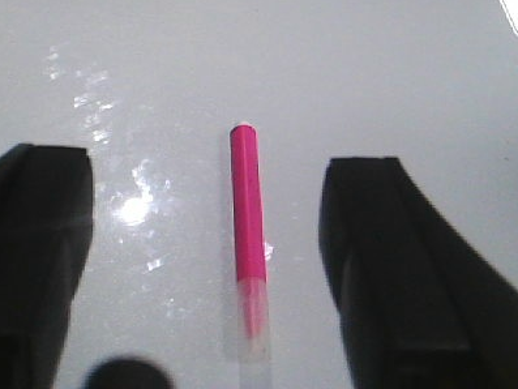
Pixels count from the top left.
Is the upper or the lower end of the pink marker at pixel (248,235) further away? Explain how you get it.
Ends: upper (242,124); lower (256,359)
Axis, lower to upper (right, down, forward): (-0.06, -0.89, 0.45)
Result: Upper.
